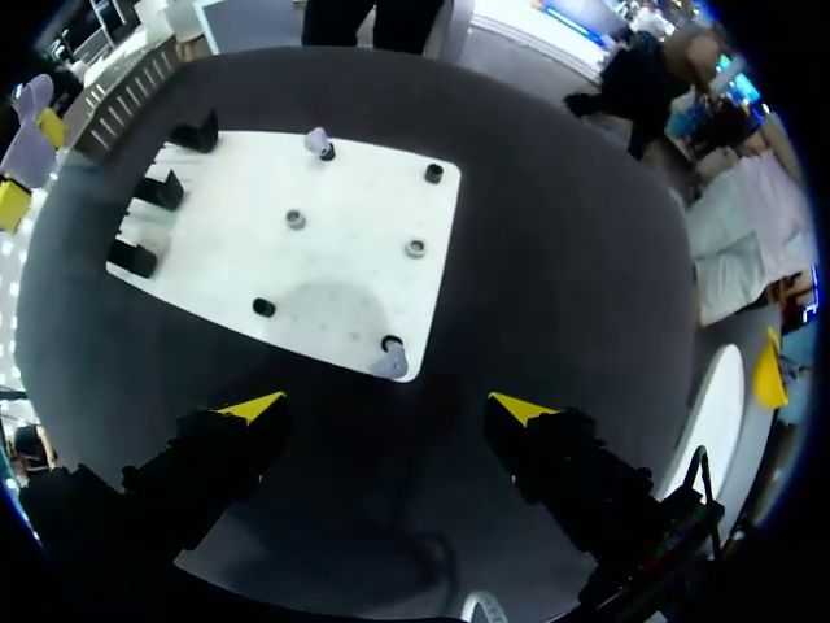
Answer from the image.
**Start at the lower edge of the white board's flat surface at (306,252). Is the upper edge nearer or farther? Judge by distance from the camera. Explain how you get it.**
Normal (right, down, forward): x=0.13, y=-0.13, z=-0.98
Result: farther

